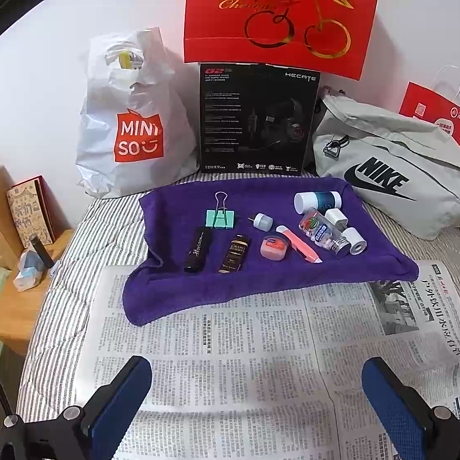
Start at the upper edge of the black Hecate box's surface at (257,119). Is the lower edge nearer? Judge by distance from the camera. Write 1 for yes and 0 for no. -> 0
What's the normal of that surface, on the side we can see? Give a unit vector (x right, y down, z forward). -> (0.01, 0.66, -0.75)
